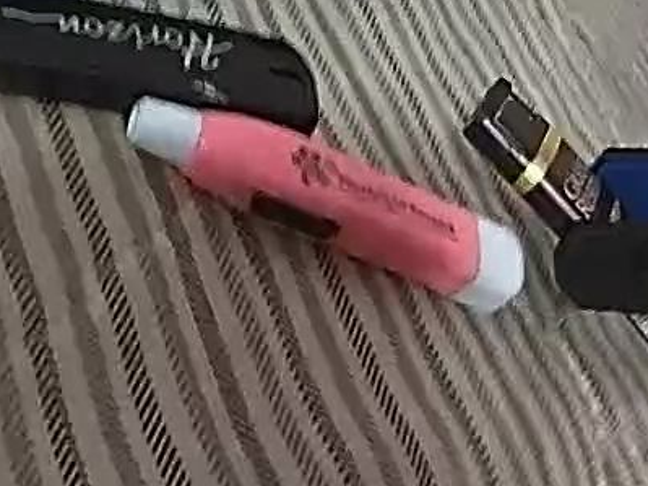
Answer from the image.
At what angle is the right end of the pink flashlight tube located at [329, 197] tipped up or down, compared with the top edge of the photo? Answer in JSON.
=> {"direction": "down", "degrees": 23}
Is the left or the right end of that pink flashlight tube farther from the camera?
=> right
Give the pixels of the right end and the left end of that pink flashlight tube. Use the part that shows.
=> [523, 285] and [129, 115]
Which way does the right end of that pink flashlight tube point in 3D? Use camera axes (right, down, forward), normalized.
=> (0.84, 0.33, 0.42)
